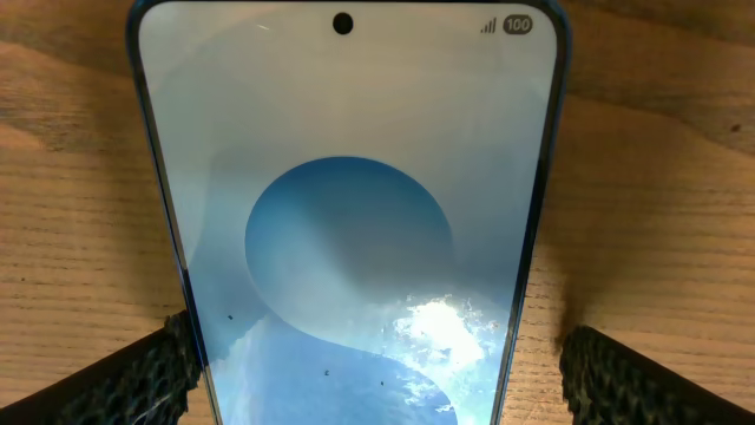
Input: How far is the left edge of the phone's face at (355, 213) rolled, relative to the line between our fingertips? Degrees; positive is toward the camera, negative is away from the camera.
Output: -1
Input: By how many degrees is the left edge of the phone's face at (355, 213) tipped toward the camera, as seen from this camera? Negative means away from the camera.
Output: -5
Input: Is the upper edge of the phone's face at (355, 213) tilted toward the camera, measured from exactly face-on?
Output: yes
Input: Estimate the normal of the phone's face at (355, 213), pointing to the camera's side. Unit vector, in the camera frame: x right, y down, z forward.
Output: x=-0.03, y=0.40, z=-0.92
